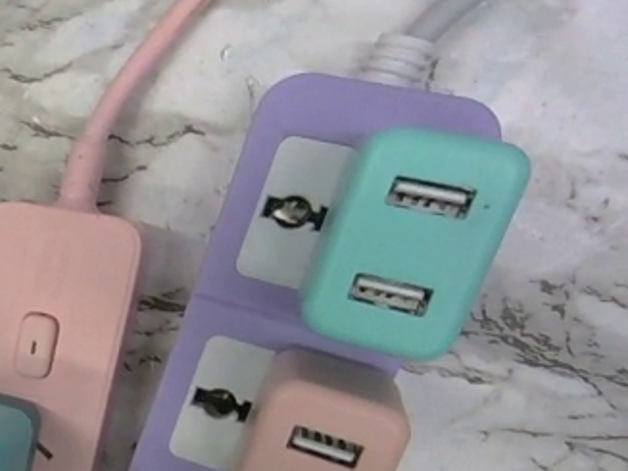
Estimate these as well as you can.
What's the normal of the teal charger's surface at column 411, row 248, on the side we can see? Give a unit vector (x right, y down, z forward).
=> [0.03, 0.05, -1.00]
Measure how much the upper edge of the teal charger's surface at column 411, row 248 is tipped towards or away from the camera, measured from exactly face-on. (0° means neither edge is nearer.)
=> 4° towards
